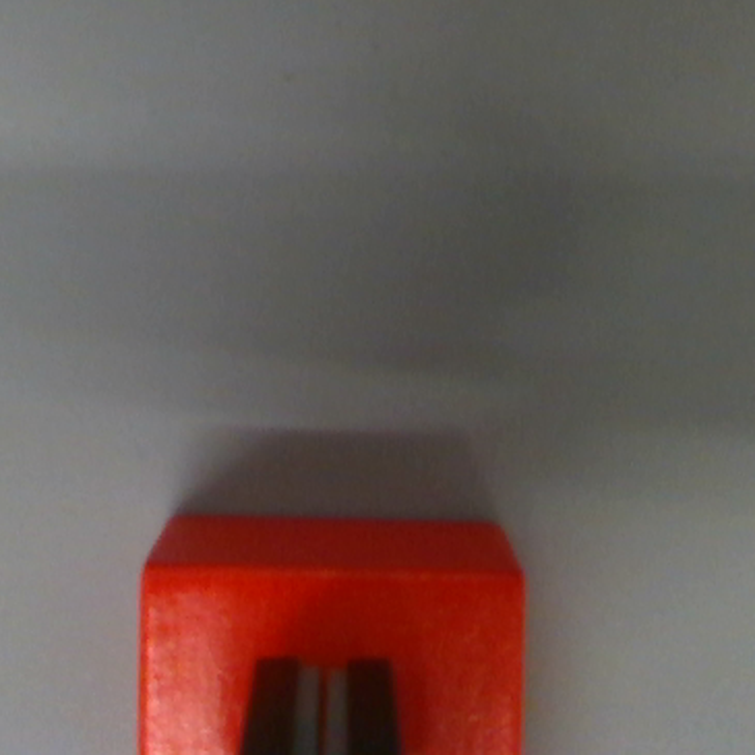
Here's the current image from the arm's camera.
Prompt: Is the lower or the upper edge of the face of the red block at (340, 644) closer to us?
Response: upper

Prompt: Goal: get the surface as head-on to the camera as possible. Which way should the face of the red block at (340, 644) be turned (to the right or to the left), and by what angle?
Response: 0°

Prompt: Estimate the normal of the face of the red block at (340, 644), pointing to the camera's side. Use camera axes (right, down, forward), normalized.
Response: x=0.02, y=0.15, z=-0.99

